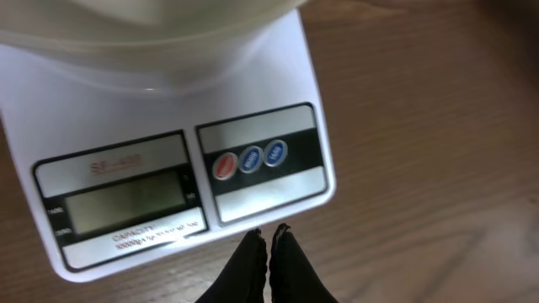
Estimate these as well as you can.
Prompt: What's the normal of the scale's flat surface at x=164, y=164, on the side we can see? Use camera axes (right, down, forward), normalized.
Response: x=0.28, y=0.07, z=-0.96

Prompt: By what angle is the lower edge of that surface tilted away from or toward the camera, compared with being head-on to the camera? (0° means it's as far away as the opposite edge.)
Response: away by 7°

